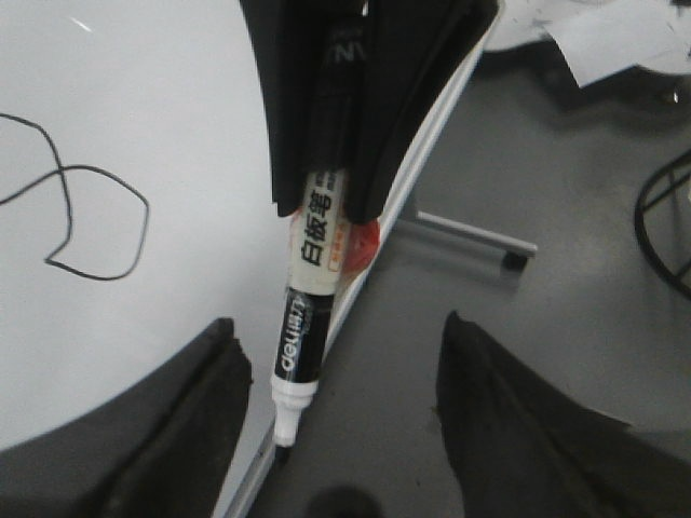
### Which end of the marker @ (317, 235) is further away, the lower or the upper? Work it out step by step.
Ends: upper (348, 16); lower (284, 457)
Axis, lower to upper (right, down, forward): (0.15, -0.93, -0.33)
Result: lower

